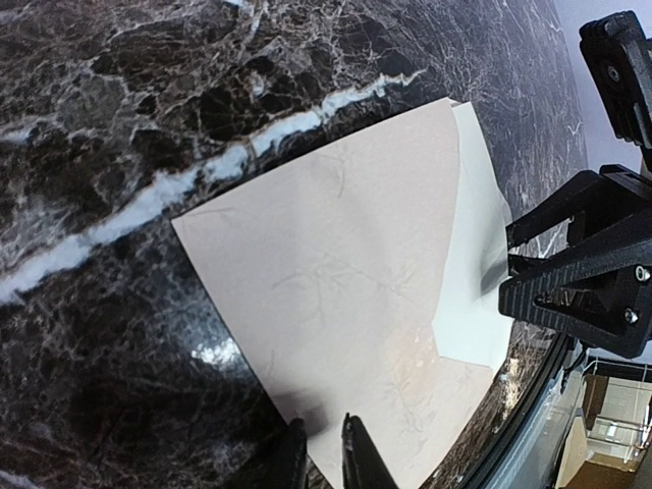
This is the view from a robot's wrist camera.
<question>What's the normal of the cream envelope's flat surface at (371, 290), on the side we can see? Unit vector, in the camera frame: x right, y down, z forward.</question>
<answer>x=0.63, y=0.03, z=-0.78</answer>
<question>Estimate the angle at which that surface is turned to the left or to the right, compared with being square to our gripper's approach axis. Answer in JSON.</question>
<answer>{"direction": "right", "degrees": 40}</answer>
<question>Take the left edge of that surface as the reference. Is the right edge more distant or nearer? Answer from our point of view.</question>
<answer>More distant.</answer>
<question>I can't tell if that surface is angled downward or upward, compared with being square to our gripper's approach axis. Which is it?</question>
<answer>Up.</answer>
